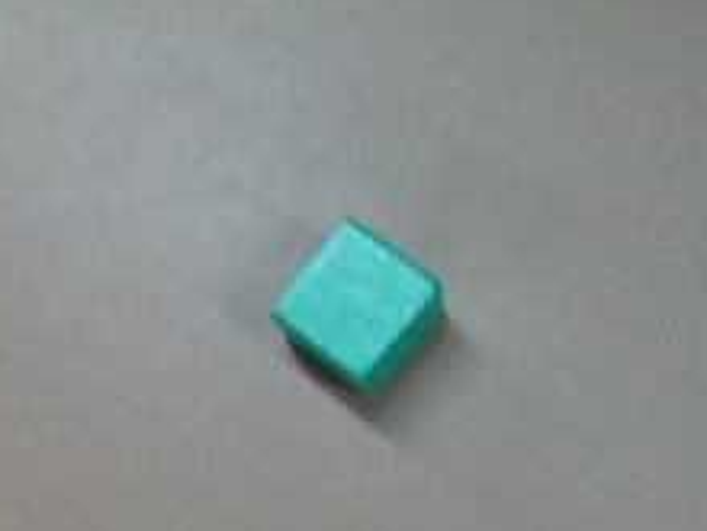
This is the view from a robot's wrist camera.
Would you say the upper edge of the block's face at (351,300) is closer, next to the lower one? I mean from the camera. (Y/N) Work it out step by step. Normal (right, down, forward): (-0.09, -0.23, -0.97)
Result: N
